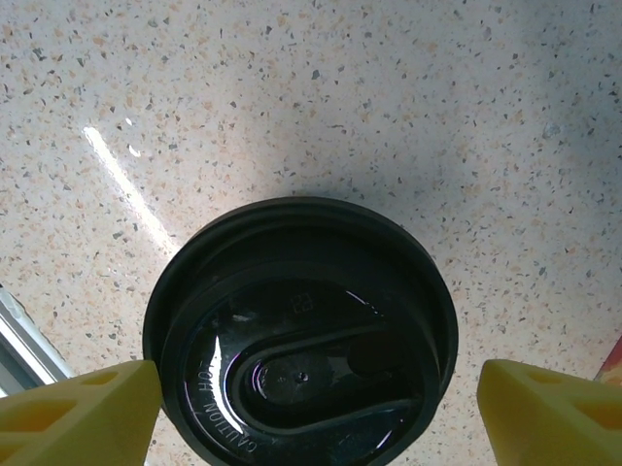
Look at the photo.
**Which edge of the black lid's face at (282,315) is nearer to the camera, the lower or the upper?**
upper

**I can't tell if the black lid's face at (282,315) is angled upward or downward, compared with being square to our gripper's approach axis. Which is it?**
up

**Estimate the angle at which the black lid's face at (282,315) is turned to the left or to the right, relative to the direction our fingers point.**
1 deg right

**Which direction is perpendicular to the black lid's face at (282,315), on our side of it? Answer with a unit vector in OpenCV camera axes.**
(0.01, 0.30, -0.95)

